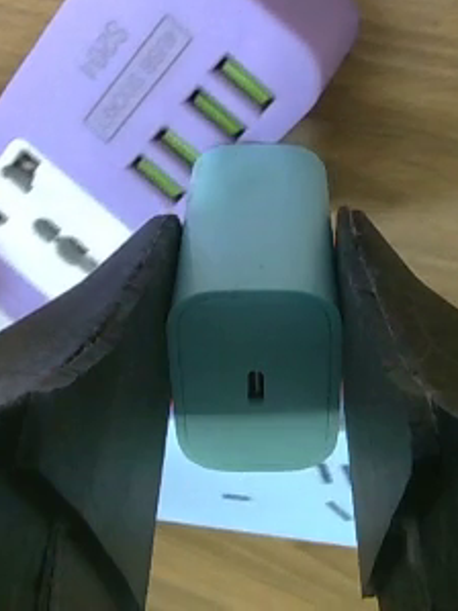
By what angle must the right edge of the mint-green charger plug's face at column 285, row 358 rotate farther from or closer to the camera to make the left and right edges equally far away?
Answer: 0 degrees.
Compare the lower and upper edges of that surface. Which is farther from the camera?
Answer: Lower.
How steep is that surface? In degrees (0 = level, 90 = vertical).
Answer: 21 degrees.
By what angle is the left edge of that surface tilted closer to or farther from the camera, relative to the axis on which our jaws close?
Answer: 0 degrees.
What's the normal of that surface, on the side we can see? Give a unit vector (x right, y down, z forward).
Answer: (-0.06, 0.60, -0.79)
